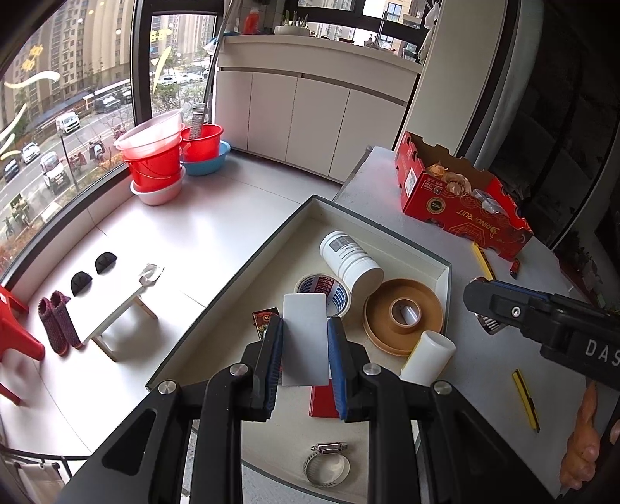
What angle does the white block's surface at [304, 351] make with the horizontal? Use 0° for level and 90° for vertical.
19 degrees.
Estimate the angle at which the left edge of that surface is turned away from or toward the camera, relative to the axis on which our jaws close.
Toward by 1 degree.
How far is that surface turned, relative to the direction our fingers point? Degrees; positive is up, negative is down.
37
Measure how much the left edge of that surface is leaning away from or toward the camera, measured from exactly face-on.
Toward by 2 degrees.
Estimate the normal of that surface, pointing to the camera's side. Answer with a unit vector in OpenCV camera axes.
(0.05, -0.42, -0.90)
